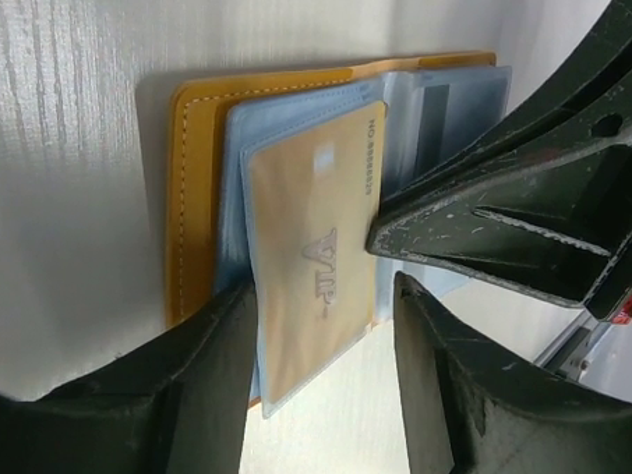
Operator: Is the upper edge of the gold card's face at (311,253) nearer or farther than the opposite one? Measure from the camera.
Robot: nearer
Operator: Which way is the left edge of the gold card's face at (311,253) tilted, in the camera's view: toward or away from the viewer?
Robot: toward
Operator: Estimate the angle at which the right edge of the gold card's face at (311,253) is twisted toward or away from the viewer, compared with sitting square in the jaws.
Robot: 48 deg away
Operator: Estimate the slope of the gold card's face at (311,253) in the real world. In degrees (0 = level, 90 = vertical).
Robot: 0 deg
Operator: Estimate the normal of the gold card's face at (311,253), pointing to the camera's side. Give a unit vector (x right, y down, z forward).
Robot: [0.73, 0.32, -0.60]
